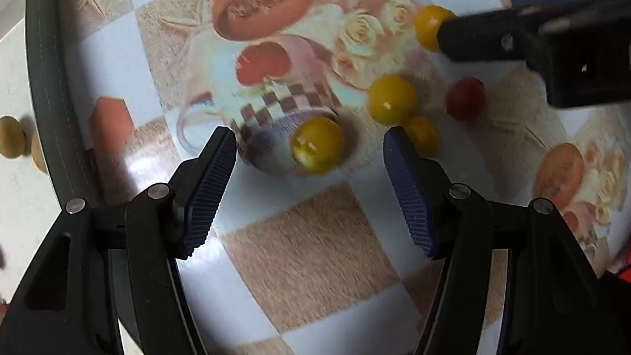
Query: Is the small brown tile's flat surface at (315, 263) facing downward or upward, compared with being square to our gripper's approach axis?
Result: Upward
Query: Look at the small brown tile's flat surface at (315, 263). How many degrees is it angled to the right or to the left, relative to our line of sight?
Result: To the right by 2°
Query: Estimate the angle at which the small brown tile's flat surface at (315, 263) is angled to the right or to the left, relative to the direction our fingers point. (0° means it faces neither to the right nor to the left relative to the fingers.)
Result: 0°
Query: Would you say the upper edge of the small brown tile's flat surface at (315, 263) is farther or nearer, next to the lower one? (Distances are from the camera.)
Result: Nearer
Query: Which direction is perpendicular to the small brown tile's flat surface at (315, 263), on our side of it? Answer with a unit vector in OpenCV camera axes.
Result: [0.04, 0.09, -0.99]
